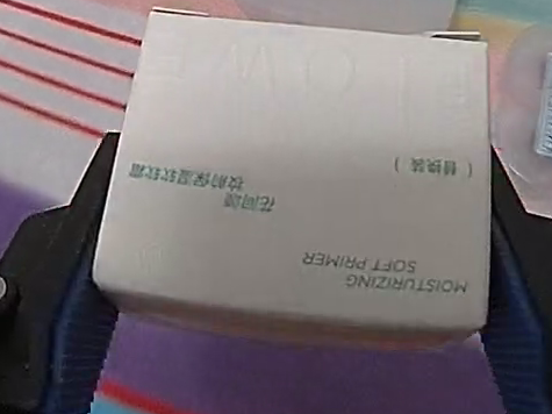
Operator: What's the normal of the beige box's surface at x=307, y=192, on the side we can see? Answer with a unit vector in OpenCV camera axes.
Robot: (-0.07, -0.15, -0.99)
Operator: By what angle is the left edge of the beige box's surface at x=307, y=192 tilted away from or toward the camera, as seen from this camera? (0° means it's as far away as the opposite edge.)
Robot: 2° away
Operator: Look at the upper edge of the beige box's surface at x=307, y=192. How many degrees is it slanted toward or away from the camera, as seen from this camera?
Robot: 10° away
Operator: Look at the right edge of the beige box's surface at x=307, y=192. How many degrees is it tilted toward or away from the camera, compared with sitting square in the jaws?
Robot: 3° toward
